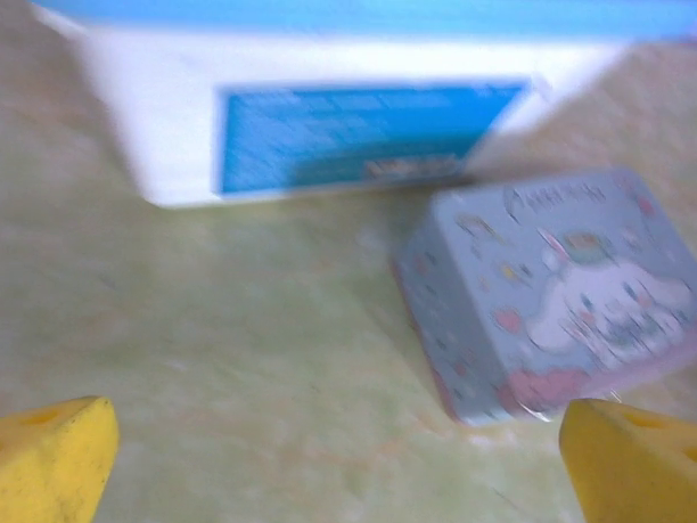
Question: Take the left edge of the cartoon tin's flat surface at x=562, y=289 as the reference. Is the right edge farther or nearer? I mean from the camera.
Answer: farther

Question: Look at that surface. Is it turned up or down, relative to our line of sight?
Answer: up

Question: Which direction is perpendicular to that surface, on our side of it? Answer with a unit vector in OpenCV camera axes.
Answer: [0.26, -0.41, -0.87]

